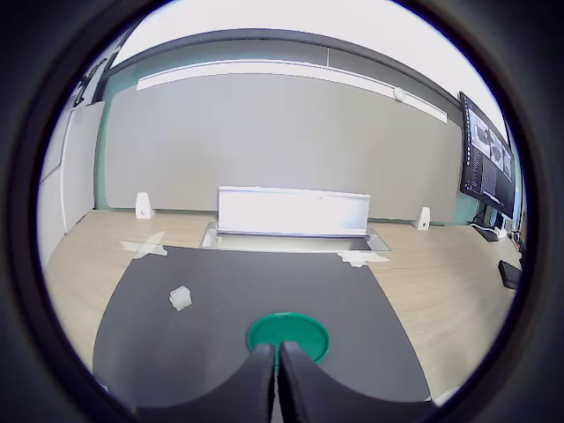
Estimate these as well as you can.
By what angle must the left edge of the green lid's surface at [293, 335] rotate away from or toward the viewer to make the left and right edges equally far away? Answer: turn it away from the viewer by 6°
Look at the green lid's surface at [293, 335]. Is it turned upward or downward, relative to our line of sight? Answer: up
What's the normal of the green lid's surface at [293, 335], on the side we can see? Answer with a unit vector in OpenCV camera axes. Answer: (0.06, -0.92, -0.38)
